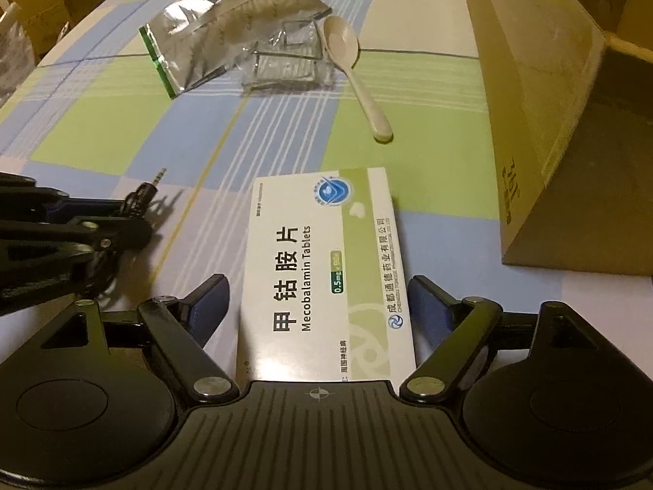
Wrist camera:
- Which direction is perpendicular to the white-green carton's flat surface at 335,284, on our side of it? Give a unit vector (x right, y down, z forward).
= [-0.07, -0.50, -0.86]
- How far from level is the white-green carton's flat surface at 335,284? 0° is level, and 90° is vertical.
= 2 degrees
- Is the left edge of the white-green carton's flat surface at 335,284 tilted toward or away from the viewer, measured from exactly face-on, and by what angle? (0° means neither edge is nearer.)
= 3 degrees away from the viewer
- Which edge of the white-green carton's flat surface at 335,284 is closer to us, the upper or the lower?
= The lower edge
